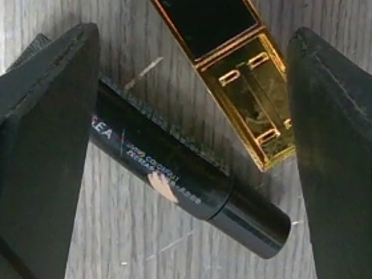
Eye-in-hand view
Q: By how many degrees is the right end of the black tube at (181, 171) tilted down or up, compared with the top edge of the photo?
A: Down by 37°.
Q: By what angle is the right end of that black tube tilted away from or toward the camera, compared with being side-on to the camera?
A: Away from the camera by 24°.
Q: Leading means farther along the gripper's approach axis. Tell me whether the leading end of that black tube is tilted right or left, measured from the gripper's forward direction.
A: Left.
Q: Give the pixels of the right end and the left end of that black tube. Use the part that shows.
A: (282, 246) and (86, 99)
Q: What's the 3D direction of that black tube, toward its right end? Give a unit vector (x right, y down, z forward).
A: [0.75, 0.55, 0.37]
